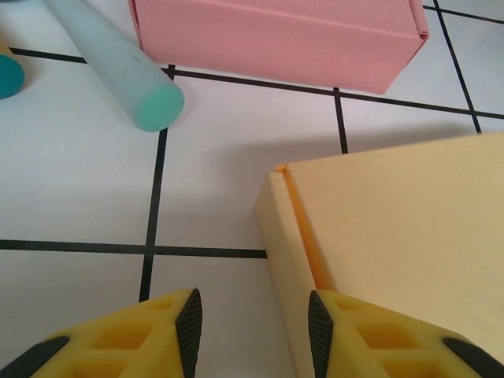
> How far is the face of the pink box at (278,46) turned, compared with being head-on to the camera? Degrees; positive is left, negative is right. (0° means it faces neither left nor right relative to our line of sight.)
-5
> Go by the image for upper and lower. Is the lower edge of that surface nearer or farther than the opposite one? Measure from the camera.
Farther
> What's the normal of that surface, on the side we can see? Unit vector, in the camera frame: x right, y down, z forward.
x=0.02, y=0.90, z=-0.44
